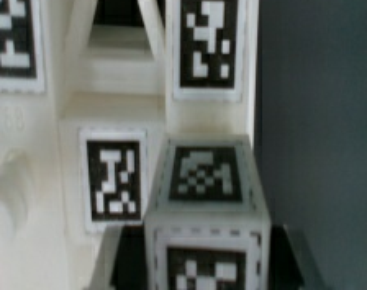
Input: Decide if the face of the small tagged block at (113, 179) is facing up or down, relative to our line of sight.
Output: down
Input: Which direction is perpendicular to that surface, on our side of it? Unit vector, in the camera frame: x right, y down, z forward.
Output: x=0.02, y=0.40, z=-0.91
